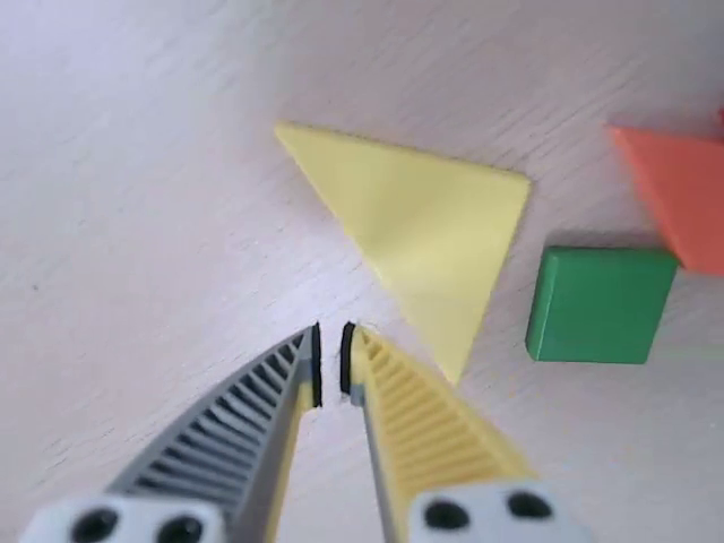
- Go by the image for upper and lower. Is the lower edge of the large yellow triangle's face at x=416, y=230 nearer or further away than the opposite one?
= further away
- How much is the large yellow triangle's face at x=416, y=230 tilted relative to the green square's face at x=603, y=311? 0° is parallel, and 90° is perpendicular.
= 3°
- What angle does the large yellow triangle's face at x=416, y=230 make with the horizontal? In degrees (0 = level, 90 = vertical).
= 1°
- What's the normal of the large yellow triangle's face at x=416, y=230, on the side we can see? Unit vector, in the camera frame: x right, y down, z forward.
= [0.00, 0.45, -0.89]
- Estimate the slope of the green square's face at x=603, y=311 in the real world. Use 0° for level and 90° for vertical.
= 2°
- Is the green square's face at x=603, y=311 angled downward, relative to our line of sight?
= yes
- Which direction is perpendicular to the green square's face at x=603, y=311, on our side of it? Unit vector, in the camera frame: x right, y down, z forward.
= [-0.01, 0.41, -0.91]
